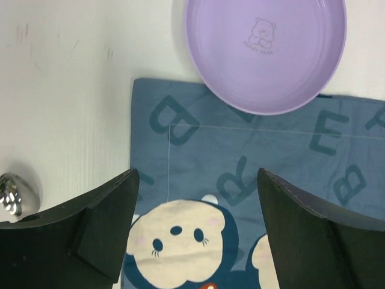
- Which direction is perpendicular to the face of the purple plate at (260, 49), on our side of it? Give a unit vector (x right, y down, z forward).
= (0.13, 0.11, -0.98)
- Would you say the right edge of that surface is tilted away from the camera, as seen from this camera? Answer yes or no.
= yes
